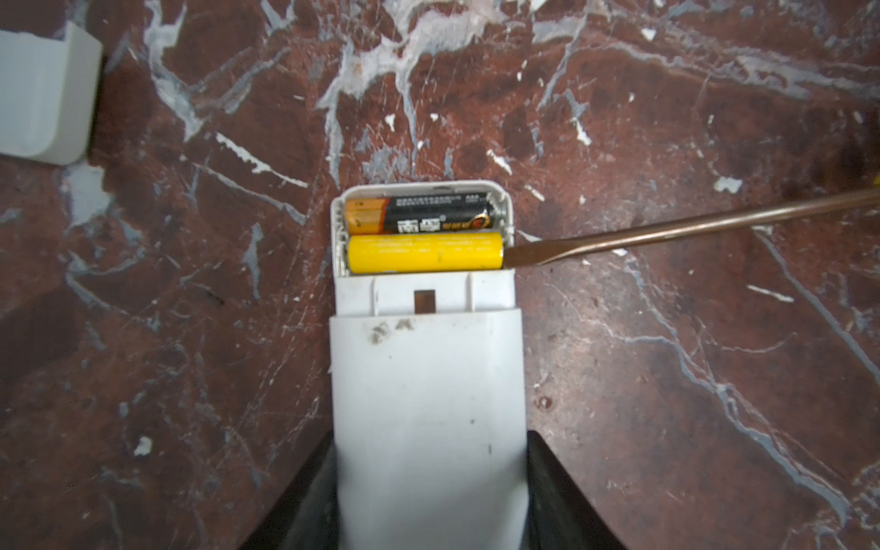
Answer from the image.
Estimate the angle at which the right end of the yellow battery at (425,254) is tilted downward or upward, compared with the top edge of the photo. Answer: Upward by 2 degrees
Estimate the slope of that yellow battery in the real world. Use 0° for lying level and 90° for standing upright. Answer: 1 degree
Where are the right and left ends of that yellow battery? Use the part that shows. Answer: (502,251) and (347,256)
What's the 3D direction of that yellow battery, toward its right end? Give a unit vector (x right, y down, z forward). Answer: x=1.00, y=-0.03, z=0.03
